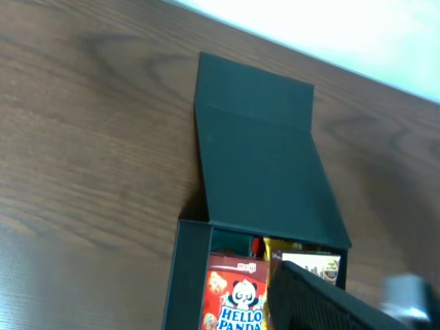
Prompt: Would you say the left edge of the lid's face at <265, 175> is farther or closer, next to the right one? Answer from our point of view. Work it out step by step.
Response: Normal (right, down, forward): [0.52, -0.50, -0.69]
Result: closer

